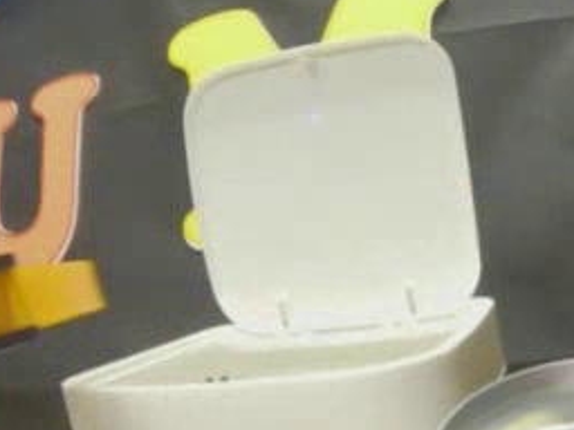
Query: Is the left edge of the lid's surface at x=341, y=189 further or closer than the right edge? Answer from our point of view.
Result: Further.
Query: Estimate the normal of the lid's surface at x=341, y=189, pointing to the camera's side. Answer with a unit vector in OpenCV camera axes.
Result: x=-0.41, y=0.06, z=-0.91
